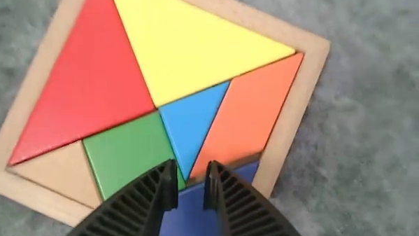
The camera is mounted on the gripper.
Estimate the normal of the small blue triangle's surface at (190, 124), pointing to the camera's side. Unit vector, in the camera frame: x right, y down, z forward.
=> x=0.08, y=-0.08, z=-0.99
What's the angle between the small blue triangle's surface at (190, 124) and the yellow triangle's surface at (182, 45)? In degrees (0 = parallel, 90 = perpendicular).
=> 1°
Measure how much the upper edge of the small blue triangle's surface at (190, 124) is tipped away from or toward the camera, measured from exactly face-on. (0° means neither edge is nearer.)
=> 4° away from the camera
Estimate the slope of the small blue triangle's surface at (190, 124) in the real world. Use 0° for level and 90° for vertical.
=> 3°
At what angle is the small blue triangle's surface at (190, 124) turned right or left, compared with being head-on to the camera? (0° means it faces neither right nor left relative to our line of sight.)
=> 1° right
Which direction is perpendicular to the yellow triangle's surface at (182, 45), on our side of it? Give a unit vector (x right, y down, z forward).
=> x=0.06, y=-0.08, z=-0.99
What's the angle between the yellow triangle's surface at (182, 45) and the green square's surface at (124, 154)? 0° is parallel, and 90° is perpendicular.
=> 1°
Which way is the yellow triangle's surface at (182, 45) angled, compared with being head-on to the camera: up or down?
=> up
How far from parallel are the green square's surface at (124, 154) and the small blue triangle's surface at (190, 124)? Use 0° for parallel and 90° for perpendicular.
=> 2°
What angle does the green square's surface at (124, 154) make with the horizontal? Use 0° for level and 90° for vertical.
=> 2°
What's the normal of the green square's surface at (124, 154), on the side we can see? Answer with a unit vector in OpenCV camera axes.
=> x=0.05, y=-0.10, z=-0.99
